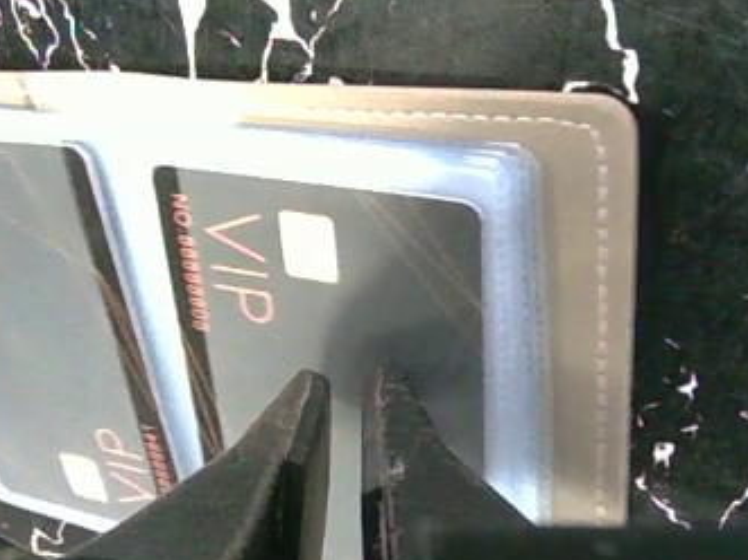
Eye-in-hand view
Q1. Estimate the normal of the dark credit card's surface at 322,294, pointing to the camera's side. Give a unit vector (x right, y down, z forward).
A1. (-0.41, 0.43, -0.80)

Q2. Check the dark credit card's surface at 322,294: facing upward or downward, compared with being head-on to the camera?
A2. down

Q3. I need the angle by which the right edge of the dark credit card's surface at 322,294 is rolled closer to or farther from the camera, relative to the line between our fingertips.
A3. 24 degrees closer

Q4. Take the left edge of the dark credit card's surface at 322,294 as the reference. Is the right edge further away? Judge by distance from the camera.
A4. nope

